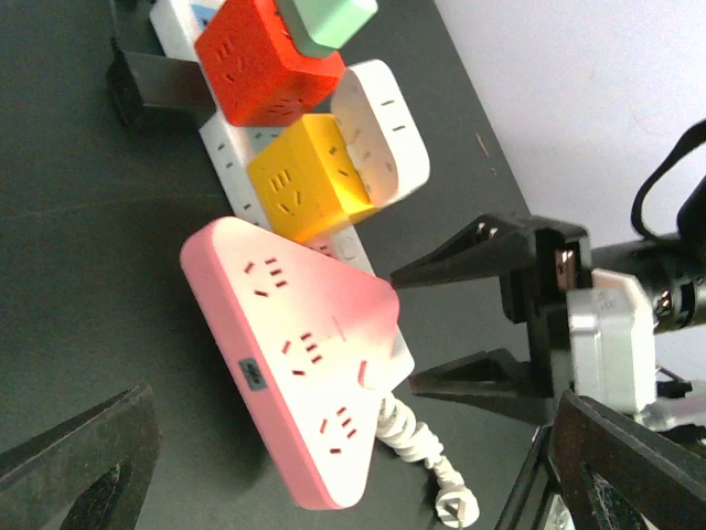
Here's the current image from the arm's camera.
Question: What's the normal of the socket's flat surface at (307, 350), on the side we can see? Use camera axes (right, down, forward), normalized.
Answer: x=0.71, y=-0.33, z=-0.62

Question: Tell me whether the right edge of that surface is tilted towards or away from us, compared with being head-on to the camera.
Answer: away

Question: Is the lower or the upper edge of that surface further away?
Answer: upper

